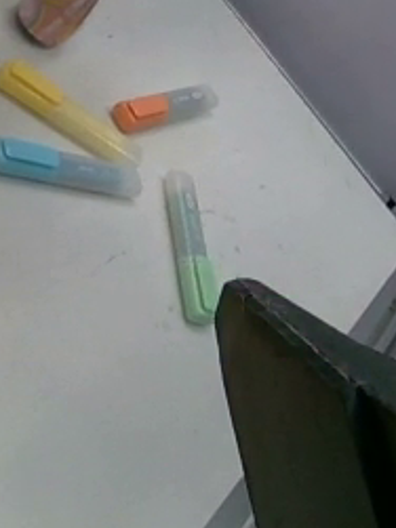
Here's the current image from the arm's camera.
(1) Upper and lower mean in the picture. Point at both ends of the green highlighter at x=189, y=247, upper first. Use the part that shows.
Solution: x=174, y=170 and x=205, y=324
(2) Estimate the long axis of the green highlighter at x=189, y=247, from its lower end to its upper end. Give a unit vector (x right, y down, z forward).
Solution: (-0.17, -0.87, 0.46)
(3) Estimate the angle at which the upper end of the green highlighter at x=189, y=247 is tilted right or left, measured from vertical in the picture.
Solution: left by 11°
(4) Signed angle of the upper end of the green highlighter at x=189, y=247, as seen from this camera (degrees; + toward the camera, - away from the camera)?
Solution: -29
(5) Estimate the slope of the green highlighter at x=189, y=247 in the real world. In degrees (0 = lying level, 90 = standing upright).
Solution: 2°
